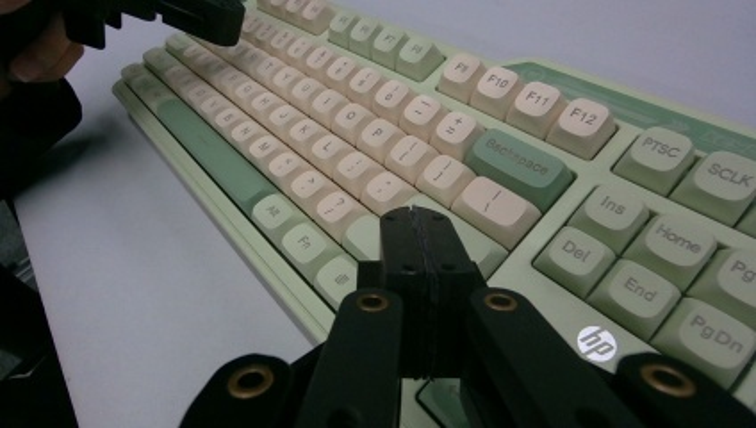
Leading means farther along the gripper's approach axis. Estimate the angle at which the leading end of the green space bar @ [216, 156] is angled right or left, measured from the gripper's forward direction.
44° left.

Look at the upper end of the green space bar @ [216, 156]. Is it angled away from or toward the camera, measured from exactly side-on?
Away.

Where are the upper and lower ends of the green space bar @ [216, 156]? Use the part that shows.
[163, 102] and [264, 204]

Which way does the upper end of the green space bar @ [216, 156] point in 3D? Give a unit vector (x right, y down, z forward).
[-0.66, -0.51, 0.55]

